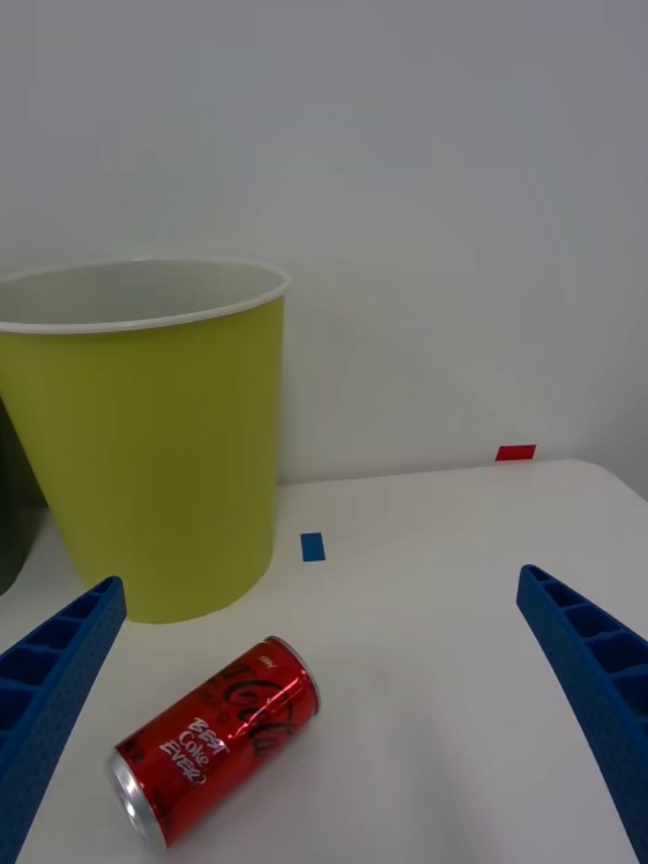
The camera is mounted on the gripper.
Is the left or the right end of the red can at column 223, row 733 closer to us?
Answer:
The left end.
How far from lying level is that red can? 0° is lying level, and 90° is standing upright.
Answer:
0 deg.
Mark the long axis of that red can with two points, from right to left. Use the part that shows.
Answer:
column 305, row 664 and column 127, row 814
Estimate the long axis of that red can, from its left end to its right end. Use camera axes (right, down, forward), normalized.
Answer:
(0.70, -0.34, 0.63)
